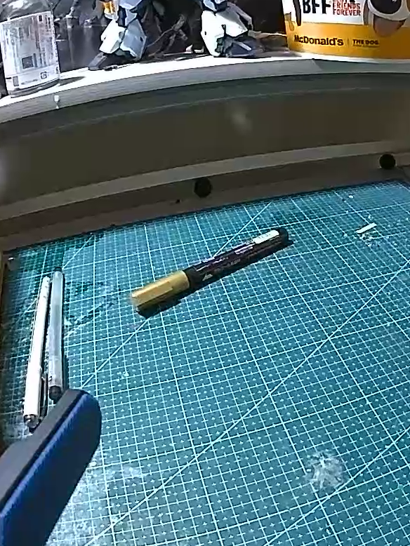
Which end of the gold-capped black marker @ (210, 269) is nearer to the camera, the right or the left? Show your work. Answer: Ends: left (132, 304); right (288, 234)
Axis, right to left (right, down, forward): (-0.84, 0.38, -0.40)
Result: Left.
